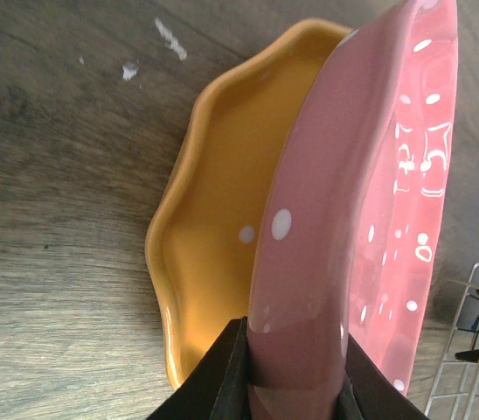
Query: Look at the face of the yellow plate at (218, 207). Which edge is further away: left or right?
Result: the right edge
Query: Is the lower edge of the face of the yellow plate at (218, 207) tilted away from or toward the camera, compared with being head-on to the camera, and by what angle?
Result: 6 deg away from the camera
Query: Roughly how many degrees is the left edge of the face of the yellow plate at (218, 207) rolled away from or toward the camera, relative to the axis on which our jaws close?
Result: 37 deg toward the camera
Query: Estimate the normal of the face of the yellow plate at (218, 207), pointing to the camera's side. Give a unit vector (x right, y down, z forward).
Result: [0.49, 0.10, -0.87]
